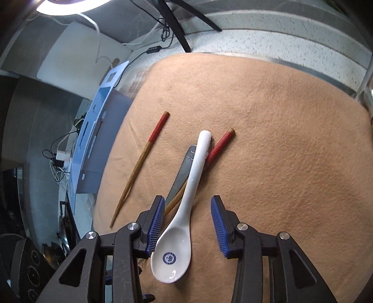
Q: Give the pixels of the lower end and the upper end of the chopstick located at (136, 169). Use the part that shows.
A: (110, 228) and (168, 112)
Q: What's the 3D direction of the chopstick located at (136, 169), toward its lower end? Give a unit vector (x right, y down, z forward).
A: (-0.52, 0.85, 0.10)
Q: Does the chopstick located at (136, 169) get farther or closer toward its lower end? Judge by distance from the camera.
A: farther
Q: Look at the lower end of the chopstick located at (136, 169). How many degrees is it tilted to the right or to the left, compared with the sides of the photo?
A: 27° to the left
